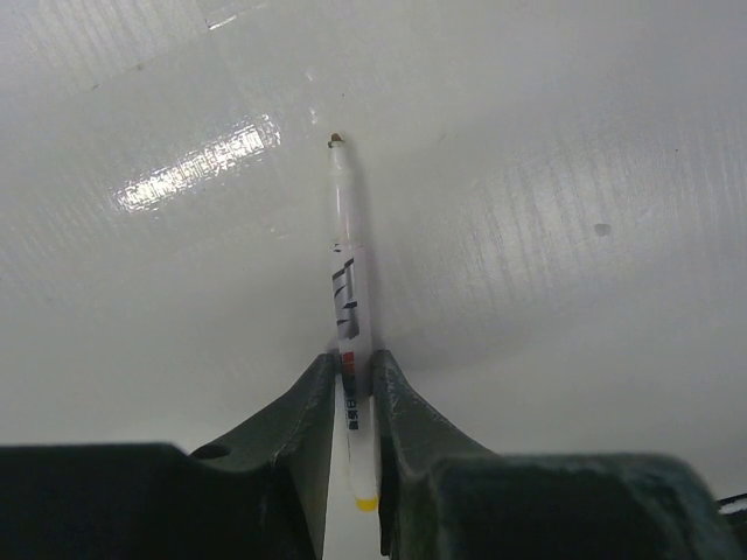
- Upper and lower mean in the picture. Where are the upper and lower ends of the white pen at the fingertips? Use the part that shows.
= (337, 134) and (367, 510)
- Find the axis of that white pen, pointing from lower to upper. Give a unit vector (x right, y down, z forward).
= (-0.06, -0.94, -0.33)
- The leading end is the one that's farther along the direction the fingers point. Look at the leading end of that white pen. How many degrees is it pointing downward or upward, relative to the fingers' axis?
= Up by 62°
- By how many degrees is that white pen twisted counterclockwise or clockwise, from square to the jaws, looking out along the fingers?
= CCW by 4°
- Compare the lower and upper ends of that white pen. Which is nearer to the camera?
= Upper
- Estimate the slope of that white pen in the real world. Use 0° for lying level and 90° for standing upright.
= 5°
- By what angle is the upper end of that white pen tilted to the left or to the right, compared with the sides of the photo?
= Left by 5°
